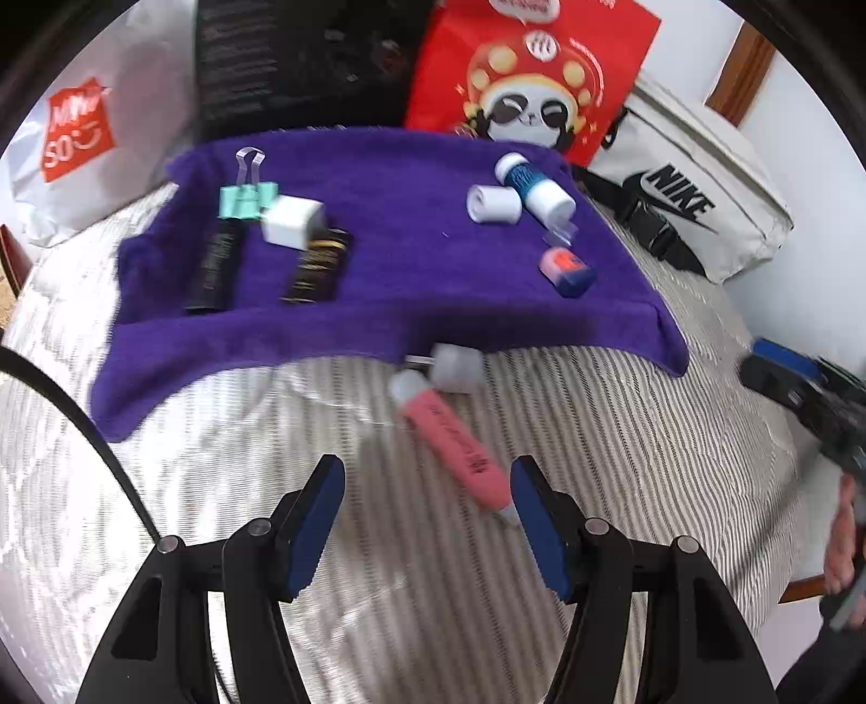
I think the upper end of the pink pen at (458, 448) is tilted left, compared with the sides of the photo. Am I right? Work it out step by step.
Ends: upper (398, 372); lower (519, 523)
Result: Yes
